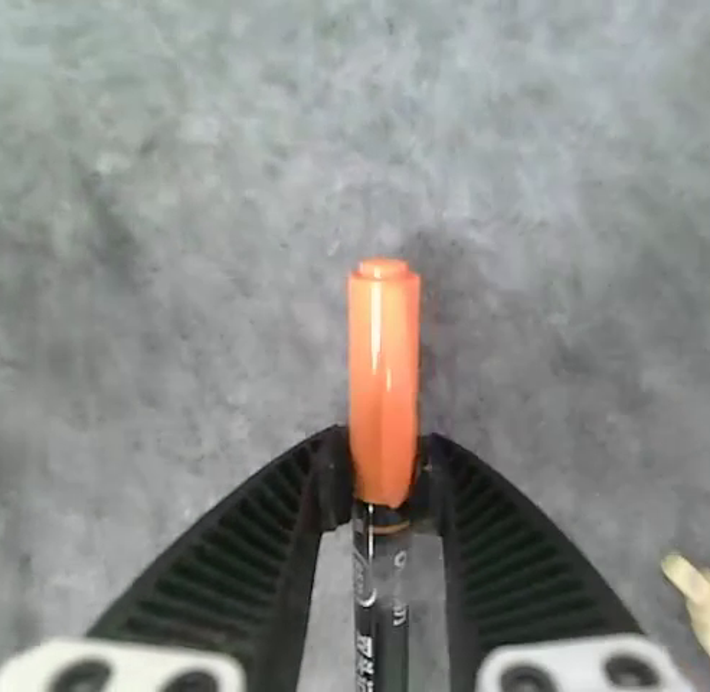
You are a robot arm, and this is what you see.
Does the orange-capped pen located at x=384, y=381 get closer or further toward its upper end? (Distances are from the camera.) Closer.
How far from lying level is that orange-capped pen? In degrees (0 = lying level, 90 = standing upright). 5 deg.
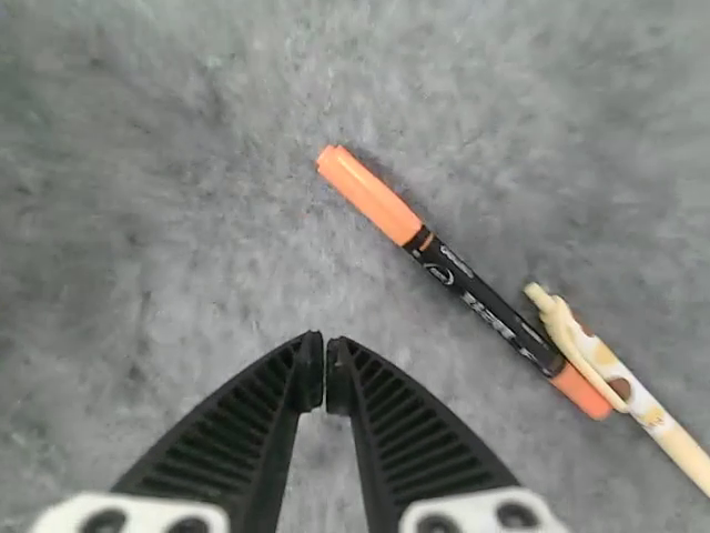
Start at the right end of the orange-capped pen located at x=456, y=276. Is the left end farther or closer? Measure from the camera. Closer.
